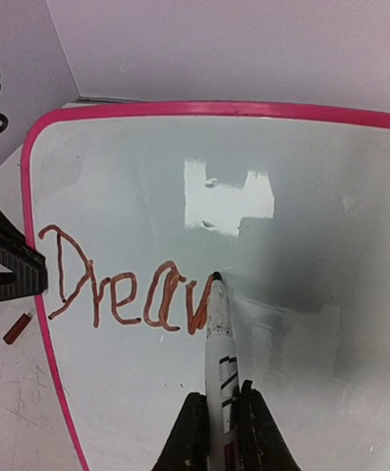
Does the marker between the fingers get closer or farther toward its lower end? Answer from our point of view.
closer

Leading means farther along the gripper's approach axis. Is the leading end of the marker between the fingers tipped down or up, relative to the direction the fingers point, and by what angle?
0 deg

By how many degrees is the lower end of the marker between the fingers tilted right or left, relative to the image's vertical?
2 deg right

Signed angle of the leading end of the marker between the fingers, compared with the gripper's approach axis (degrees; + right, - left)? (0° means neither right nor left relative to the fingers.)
-1

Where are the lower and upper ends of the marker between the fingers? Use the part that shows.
(224, 470) and (217, 272)

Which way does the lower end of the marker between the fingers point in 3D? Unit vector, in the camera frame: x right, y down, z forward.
[-0.04, 0.45, -0.89]

